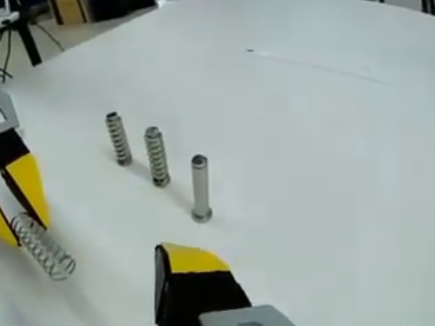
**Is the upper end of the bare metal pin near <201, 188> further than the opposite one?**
no

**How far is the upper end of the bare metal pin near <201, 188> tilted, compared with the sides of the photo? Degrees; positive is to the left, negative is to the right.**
3

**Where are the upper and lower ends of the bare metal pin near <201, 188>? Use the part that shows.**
<198, 155> and <202, 222>

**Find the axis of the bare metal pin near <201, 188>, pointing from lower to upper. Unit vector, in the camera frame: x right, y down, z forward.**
[-0.04, -0.75, -0.66]

